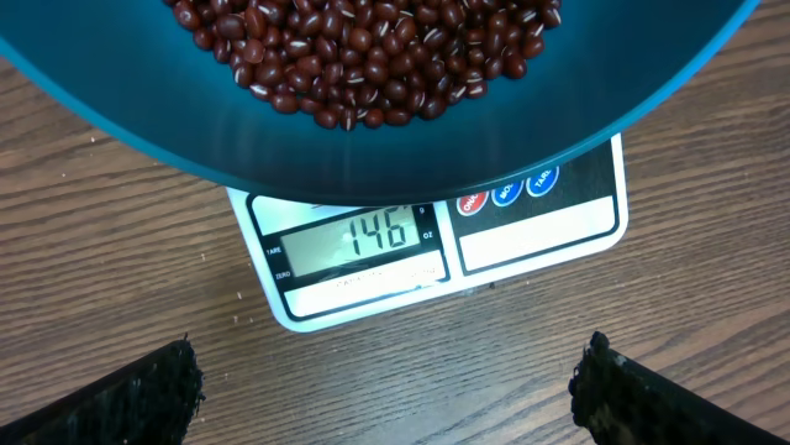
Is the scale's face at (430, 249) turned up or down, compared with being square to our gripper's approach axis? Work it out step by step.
Normal (right, down, forward): [0.08, 0.24, -0.97]
Fingers: [0.01, -0.44, 0.90]
Result: Up.

